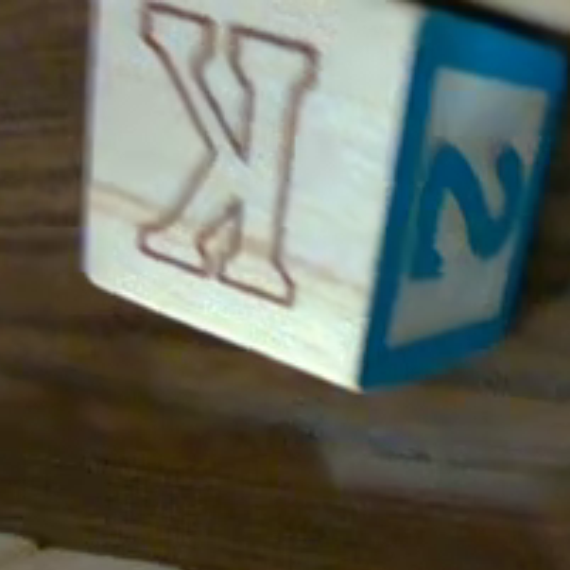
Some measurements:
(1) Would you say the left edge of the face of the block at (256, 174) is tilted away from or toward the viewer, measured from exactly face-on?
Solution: Away from the viewer
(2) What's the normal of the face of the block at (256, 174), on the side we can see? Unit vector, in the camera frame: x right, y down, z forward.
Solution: (-0.61, 0.13, -0.78)
